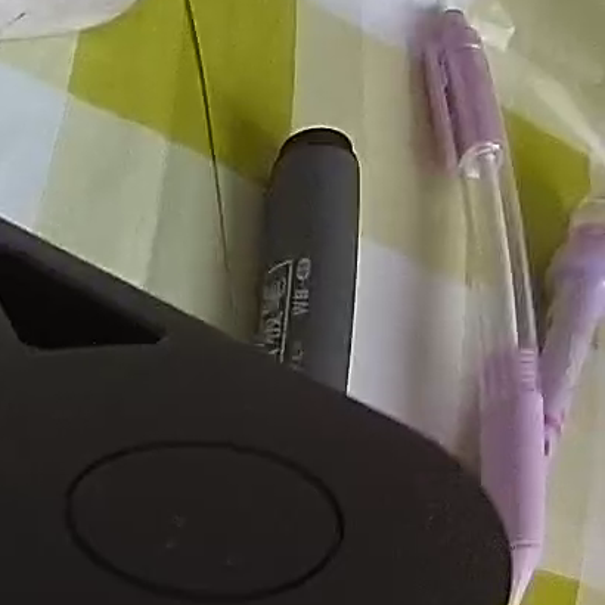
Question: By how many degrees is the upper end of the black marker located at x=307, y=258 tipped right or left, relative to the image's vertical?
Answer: 8 degrees right

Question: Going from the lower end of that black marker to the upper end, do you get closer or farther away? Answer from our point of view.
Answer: farther away

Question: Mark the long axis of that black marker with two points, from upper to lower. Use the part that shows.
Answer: x=320, y=129 and x=285, y=387

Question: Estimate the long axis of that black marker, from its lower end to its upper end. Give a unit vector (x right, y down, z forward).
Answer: [0.09, -0.87, 0.49]

